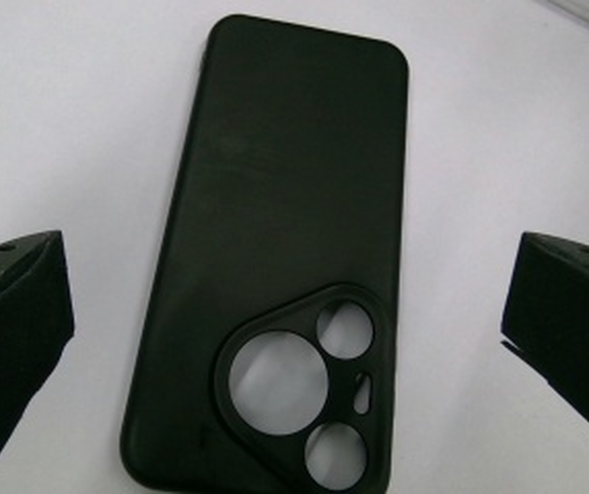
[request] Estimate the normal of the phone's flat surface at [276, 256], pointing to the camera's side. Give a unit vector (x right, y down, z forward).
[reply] [0.17, -0.29, -0.94]
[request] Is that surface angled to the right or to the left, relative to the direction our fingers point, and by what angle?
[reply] right by 6°
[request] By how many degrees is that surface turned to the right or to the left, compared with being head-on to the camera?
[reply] right by 8°
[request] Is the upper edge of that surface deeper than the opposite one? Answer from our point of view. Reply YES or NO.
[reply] YES
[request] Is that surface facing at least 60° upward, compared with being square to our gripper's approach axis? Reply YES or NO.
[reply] NO
